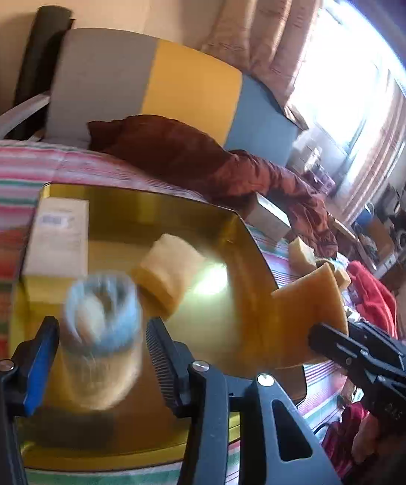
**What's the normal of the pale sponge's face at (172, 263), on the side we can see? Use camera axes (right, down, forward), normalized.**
x=0.34, y=-0.68, z=-0.65

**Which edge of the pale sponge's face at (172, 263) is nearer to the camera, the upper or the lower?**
The lower edge.

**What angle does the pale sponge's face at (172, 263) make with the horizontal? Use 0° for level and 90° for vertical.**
8°.

